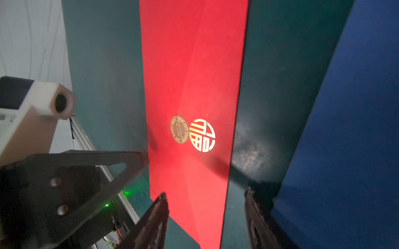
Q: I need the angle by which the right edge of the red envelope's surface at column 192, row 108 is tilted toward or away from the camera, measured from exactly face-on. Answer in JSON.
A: {"direction": "toward", "degrees": 41}
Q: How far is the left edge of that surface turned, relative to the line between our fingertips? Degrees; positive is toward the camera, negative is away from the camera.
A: -36
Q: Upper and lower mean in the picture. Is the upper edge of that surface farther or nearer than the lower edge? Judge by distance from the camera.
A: Nearer
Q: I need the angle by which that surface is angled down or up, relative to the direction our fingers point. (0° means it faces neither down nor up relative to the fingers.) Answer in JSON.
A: {"direction": "up", "degrees": 12}
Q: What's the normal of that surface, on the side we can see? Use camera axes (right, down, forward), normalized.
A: [-0.62, 0.21, -0.76]
